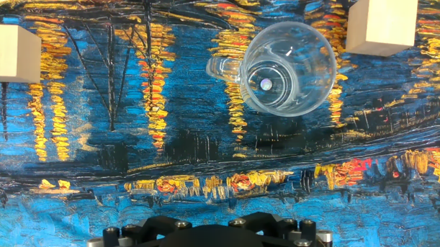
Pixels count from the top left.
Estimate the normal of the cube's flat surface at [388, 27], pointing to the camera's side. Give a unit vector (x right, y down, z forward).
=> [0.03, -0.01, -1.00]
